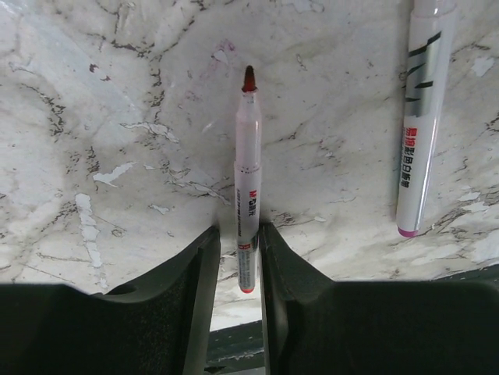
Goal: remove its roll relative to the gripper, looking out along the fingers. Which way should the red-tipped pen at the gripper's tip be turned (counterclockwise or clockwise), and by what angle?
turn it 1 degree counterclockwise
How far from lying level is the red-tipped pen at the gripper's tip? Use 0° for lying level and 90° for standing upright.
4 degrees
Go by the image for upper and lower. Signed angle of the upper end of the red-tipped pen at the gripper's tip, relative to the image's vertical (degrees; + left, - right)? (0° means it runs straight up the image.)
-1
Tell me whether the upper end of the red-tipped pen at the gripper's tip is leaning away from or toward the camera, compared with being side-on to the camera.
toward the camera
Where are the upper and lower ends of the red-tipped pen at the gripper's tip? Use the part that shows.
(249, 65) and (246, 292)
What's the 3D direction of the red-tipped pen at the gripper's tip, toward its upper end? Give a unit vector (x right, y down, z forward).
[0.01, -0.73, -0.69]
